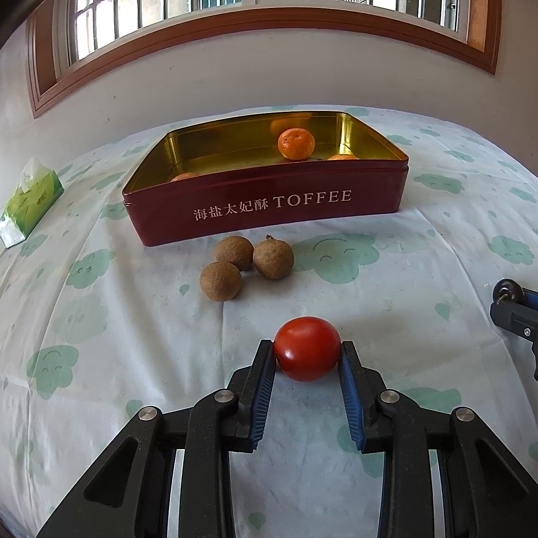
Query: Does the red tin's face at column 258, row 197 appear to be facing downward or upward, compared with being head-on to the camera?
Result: down
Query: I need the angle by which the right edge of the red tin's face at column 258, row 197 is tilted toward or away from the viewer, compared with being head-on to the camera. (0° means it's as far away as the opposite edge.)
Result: away by 4 degrees
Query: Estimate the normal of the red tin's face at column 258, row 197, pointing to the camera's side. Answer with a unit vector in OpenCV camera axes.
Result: (0.11, 0.70, -0.71)
